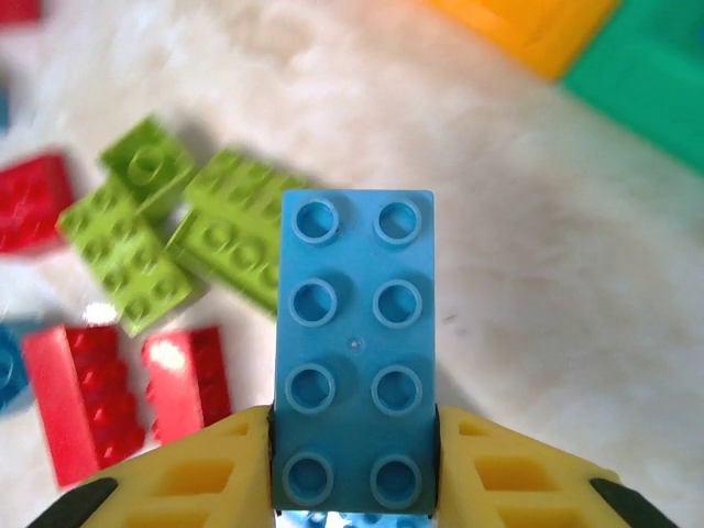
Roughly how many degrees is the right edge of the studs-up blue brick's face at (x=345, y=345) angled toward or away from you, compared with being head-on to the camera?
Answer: toward by 2 degrees
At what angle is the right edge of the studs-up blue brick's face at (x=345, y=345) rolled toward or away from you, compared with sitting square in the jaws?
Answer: toward by 2 degrees
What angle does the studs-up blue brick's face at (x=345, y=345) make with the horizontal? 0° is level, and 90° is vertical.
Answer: 5 degrees
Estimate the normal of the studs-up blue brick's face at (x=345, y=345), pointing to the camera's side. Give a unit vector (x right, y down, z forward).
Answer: x=-0.03, y=-0.14, z=-0.99
